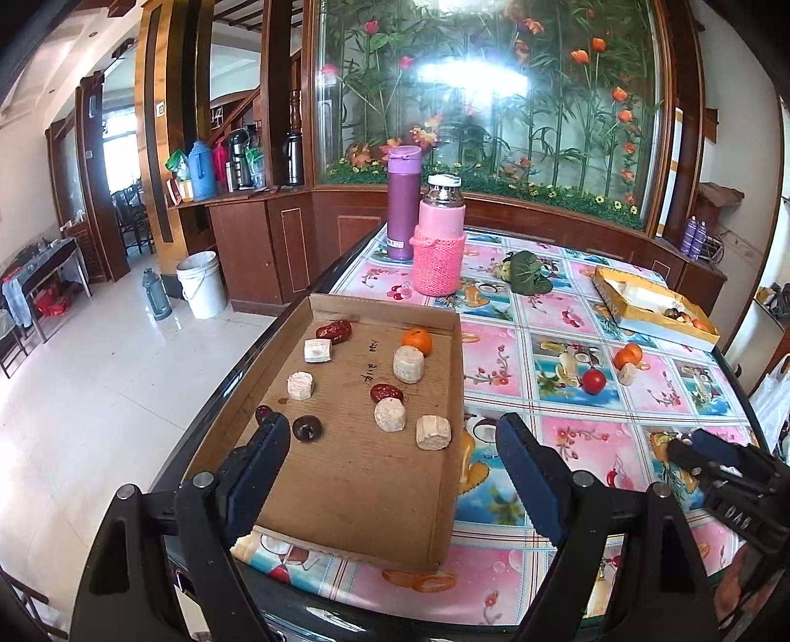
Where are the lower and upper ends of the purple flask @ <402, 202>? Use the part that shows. <397, 260> and <407, 144>
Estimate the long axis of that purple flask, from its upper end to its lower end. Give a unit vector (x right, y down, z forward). x=-0.07, y=0.81, z=0.58
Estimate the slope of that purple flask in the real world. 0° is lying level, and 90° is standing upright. 88 degrees.
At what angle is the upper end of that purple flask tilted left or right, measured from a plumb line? Right by 2 degrees.
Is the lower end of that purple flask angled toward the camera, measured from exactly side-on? No.
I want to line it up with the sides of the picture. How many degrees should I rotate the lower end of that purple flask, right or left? Turn it right by 5 degrees.
